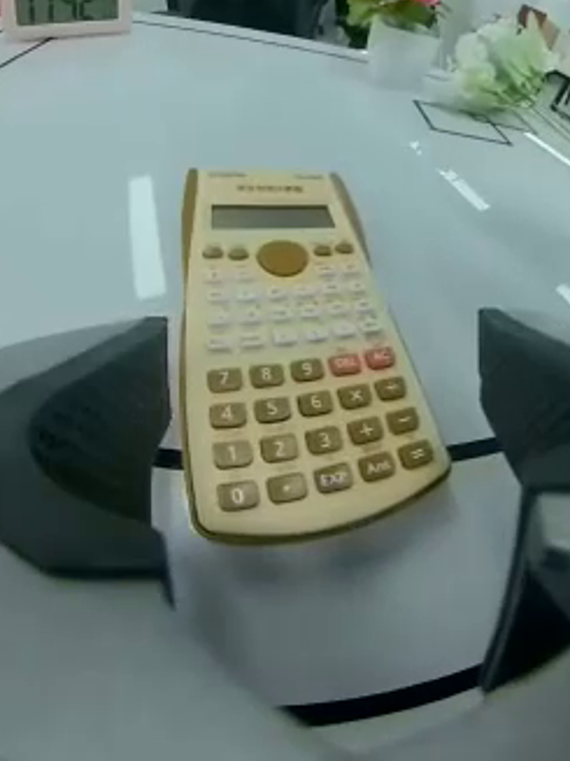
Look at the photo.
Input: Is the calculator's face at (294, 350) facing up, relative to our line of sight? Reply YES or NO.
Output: YES
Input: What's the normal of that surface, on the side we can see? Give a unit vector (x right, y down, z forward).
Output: (0.07, -0.37, -0.93)
